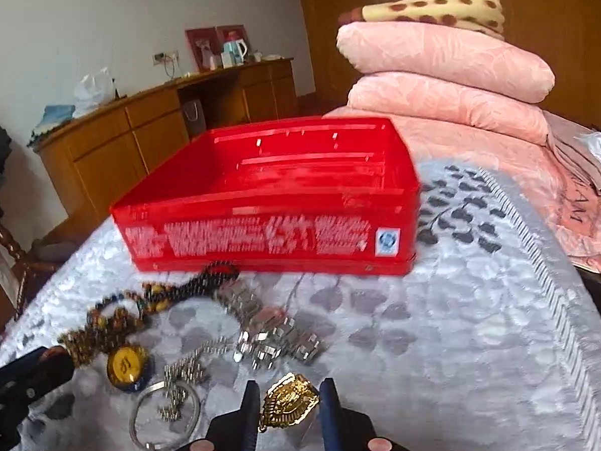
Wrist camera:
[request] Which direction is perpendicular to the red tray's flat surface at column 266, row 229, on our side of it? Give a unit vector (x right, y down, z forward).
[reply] x=-0.16, y=0.52, z=-0.84
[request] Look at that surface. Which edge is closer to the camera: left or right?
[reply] right
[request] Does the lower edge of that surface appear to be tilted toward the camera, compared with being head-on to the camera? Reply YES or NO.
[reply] NO
